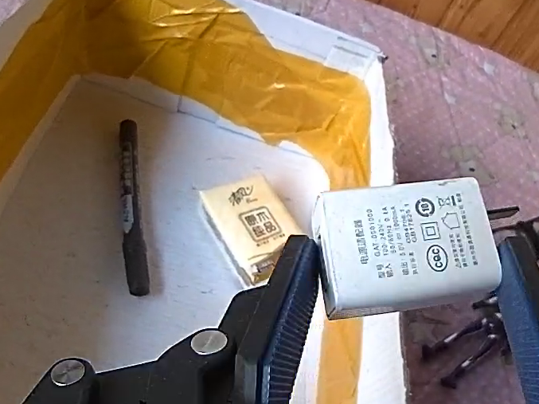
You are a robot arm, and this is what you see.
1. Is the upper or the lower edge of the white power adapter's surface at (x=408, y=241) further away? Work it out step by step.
Normal (right, down, forward): x=-0.05, y=-0.38, z=-0.92
Result: the upper edge
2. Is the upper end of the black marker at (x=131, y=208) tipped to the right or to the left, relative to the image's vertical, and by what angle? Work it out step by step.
Ends: upper (x=128, y=119); lower (x=140, y=296)
Result: to the left by 4°
